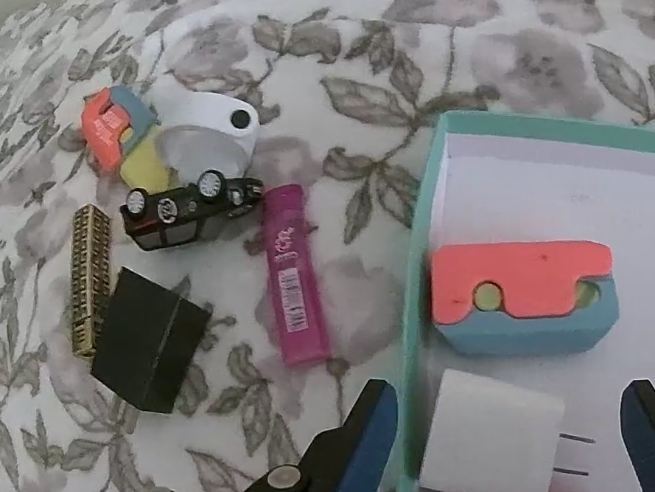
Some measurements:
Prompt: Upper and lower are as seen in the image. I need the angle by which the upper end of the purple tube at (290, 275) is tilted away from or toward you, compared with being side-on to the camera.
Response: 25° away.

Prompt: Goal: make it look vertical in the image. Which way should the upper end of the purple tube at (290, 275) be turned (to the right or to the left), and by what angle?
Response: Turn it 11° right.

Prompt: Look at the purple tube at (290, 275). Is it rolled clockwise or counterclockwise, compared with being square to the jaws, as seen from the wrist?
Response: CCW.

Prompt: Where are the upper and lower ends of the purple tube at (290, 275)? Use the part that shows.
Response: (276, 186) and (310, 363)

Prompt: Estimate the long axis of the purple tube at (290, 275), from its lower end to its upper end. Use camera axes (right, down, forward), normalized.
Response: x=-0.20, y=-0.88, z=0.44

